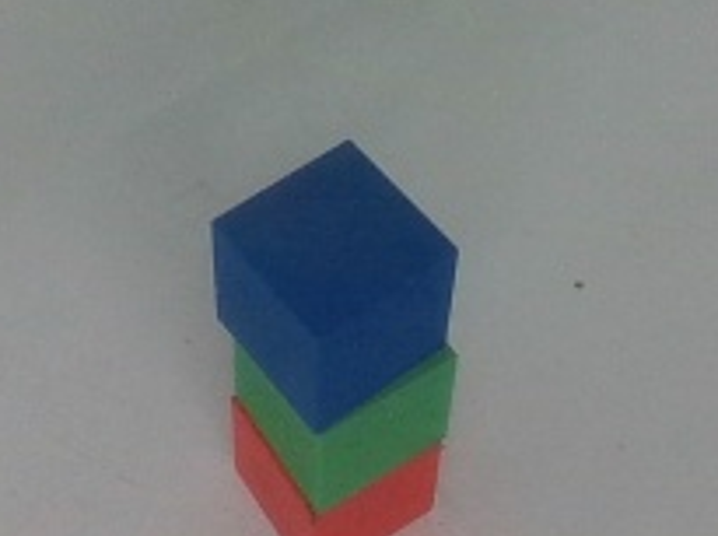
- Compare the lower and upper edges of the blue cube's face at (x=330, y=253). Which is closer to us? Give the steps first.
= Normal (right, down, forward): (-0.05, -0.48, -0.88)
Result: the lower edge
